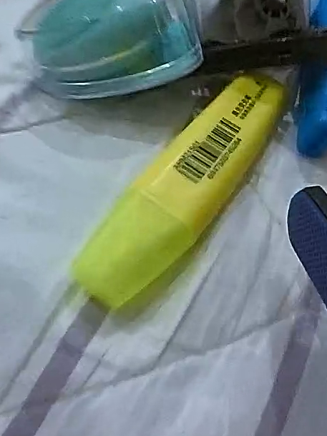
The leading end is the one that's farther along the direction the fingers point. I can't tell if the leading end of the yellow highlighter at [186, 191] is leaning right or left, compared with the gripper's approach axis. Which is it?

right

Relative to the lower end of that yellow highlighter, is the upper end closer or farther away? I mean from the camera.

farther away

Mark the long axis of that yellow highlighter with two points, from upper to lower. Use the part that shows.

[275, 79] and [89, 297]

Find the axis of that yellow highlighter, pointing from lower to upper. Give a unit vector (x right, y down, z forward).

[0.59, -0.69, 0.42]

